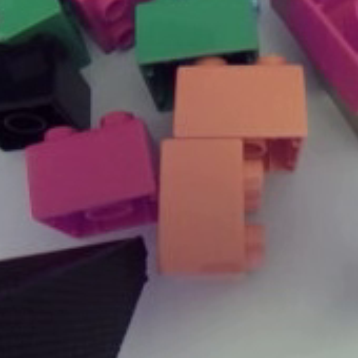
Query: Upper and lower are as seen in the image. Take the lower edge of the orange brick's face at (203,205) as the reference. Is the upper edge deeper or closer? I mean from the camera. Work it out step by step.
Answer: Normal (right, down, forward): [-0.15, -0.25, -0.96]
Result: Deeper.
